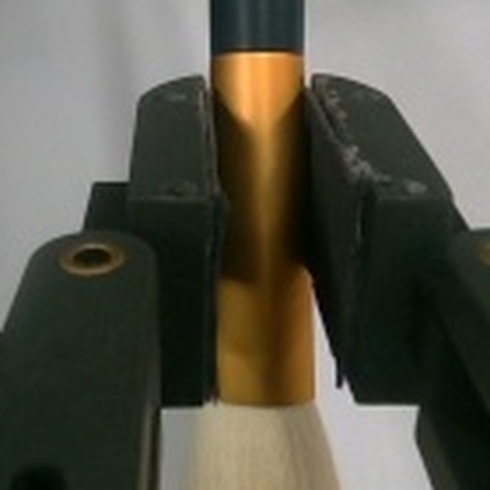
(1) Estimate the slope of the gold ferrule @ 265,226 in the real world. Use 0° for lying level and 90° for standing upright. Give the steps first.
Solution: Ends: upper 253,52; lower 276,404
Axis, lower to upper (right, down, forward): x=-0.06, y=-0.98, z=-0.19
Up: x=-0.12, y=-0.47, z=-0.87
Result: 39°
